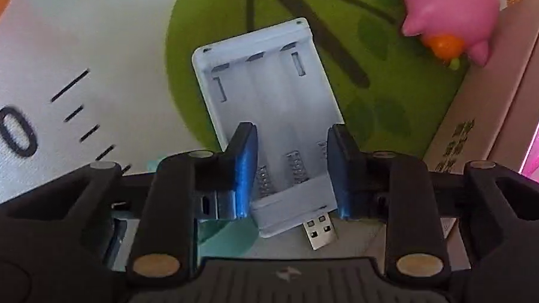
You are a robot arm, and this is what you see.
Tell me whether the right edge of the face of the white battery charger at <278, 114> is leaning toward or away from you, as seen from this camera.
Away
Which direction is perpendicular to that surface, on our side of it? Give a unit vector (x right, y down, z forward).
x=0.12, y=-0.02, z=-0.99
